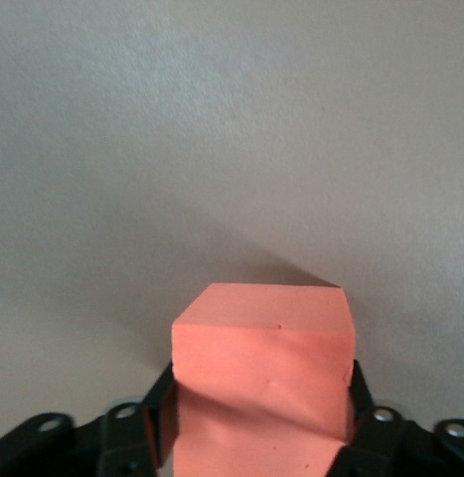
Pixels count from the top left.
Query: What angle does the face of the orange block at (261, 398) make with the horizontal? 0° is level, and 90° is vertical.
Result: 1 degree
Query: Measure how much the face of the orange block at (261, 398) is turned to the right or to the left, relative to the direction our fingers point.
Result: left by 3 degrees
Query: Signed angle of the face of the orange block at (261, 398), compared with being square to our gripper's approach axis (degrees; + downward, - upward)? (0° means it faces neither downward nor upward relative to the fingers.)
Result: 3
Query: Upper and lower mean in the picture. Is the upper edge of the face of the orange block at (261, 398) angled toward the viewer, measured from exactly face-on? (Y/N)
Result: Y
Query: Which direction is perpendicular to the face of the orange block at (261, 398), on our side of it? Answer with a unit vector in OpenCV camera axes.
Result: (-0.20, 0.12, -0.97)
